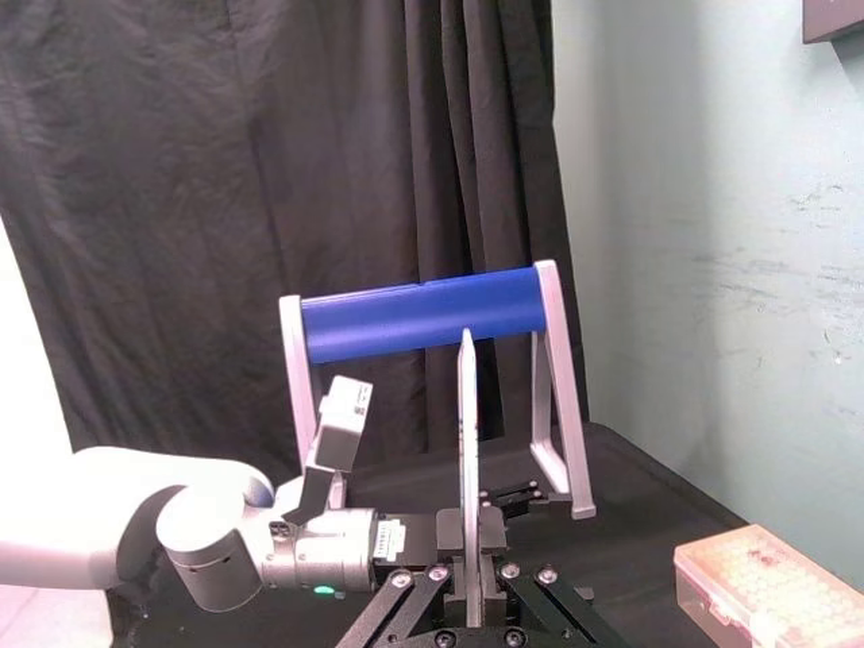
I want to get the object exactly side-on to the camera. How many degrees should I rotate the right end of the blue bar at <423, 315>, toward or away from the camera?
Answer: Turn it 5 degrees toward the camera
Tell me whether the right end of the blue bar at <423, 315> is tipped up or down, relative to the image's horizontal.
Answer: Up
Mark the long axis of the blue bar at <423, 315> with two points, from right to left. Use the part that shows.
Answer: <541, 293> and <305, 337>
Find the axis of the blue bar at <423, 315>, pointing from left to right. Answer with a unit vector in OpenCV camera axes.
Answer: [0.98, -0.19, 0.09]
